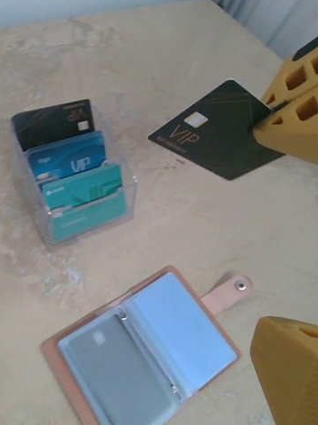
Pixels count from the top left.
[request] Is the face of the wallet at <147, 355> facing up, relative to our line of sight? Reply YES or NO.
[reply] YES
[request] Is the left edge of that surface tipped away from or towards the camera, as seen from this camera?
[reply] towards the camera
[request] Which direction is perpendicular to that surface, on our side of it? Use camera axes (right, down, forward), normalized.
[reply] (0.38, -0.51, -0.77)
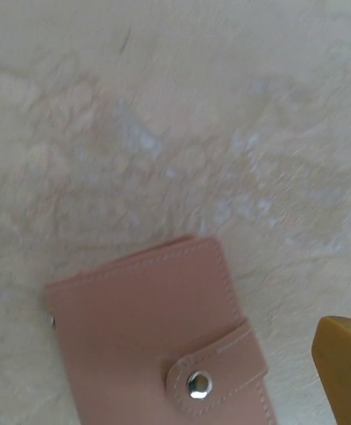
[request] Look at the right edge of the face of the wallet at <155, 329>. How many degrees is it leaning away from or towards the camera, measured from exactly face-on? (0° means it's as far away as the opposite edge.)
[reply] away from the camera by 3 deg
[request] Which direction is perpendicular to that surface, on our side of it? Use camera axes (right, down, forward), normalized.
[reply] (0.11, -0.13, -0.99)
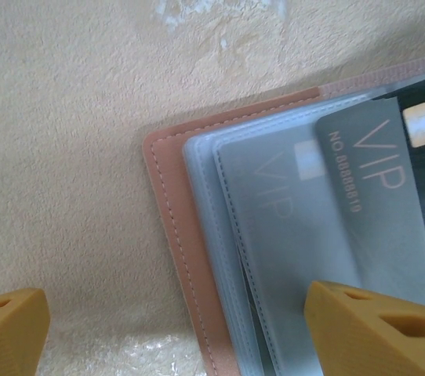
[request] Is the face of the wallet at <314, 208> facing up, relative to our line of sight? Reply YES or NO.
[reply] NO
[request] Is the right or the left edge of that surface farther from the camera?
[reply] the right edge
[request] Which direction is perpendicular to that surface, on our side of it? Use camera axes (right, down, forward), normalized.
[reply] (0.16, 0.07, -0.99)
